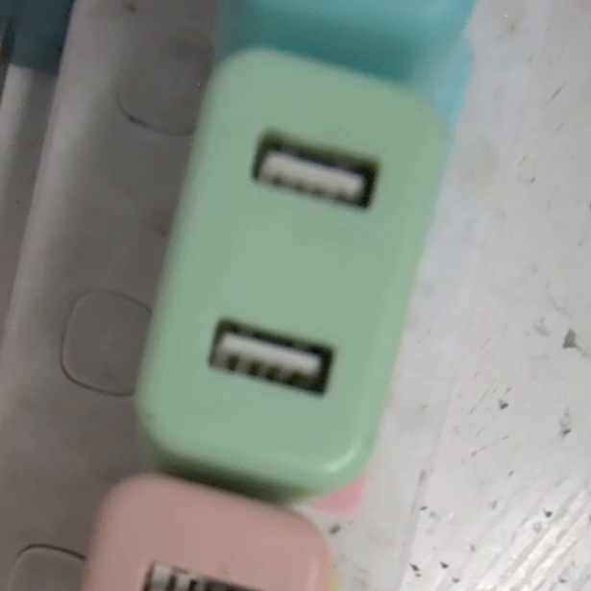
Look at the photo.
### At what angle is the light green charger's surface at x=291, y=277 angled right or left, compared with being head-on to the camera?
Right by 9 degrees

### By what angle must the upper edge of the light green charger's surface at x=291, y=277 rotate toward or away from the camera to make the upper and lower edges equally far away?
Turn it toward the camera by 20 degrees

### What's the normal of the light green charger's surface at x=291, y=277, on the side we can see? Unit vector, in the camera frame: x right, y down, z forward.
(0.16, -0.31, -0.94)

